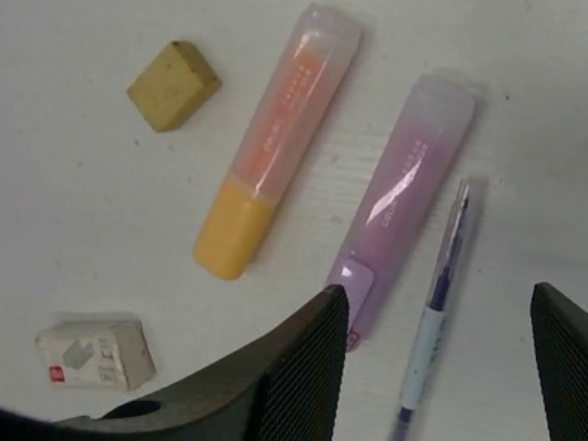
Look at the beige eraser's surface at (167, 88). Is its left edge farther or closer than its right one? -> farther
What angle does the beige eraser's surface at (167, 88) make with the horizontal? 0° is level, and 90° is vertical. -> 2 degrees
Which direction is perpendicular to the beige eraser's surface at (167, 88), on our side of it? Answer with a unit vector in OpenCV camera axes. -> (-0.48, 0.28, -0.83)
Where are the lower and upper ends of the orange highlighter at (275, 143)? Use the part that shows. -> (213, 275) and (339, 12)
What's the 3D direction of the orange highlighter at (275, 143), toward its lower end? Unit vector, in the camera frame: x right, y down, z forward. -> (-0.41, 0.82, 0.41)
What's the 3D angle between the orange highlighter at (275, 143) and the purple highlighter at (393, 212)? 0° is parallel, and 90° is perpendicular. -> 6 degrees
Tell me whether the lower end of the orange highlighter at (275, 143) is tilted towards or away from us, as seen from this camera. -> away from us
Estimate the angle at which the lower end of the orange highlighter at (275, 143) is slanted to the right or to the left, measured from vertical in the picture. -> to the left by 26 degrees
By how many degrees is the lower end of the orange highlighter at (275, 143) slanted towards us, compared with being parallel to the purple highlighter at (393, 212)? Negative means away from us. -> -2
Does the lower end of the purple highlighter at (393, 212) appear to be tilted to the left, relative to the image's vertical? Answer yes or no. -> yes
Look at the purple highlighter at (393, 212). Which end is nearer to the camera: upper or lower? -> the upper end
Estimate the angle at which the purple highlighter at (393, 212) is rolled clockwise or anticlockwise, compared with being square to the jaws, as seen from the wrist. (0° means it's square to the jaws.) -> clockwise by 27 degrees
